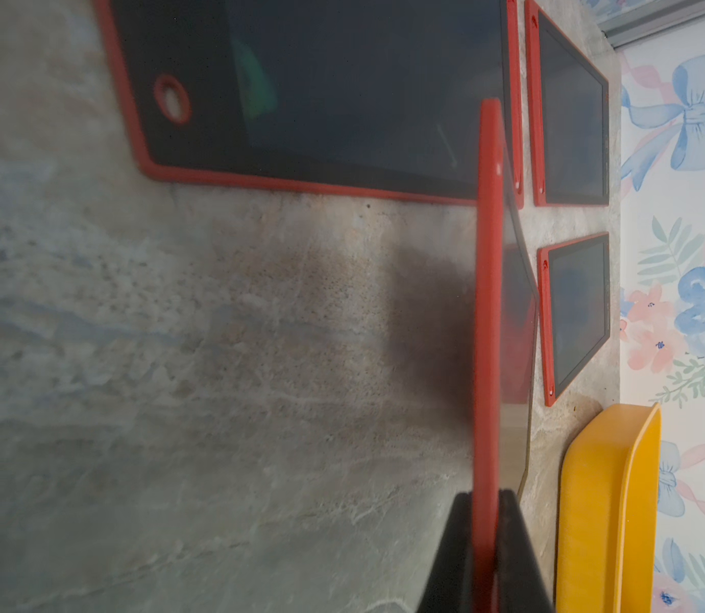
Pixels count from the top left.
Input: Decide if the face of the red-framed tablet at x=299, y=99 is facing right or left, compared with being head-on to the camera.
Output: Right.
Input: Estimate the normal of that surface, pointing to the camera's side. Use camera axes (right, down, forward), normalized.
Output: [0.56, 0.04, -0.83]
